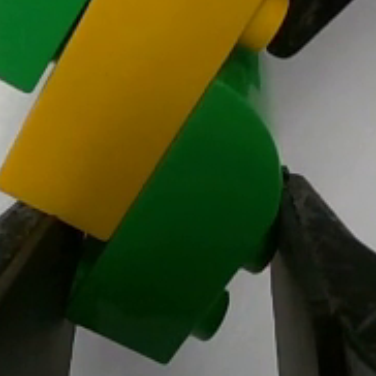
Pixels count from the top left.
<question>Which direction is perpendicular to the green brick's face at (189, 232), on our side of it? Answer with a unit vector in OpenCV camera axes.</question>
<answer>(-0.01, 0.52, -0.86)</answer>
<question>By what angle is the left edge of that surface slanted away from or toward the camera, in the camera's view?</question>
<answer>1 deg away</answer>
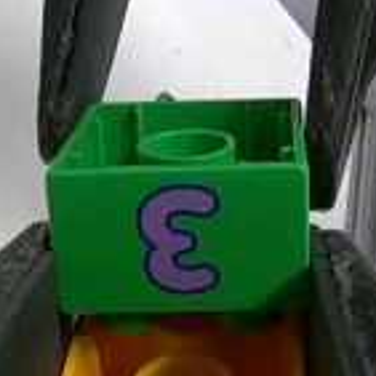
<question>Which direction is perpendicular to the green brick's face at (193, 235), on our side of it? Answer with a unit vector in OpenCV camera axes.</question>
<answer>(-0.07, 0.32, -0.94)</answer>
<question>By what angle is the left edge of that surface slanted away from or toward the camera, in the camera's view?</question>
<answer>4 deg away</answer>
